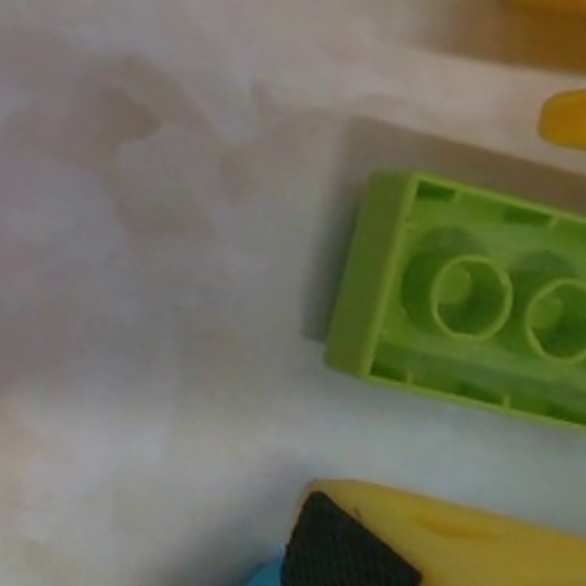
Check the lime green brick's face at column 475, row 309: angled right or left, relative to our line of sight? right
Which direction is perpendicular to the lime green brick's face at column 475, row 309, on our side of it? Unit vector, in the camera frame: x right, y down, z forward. (0.52, 0.16, -0.84)
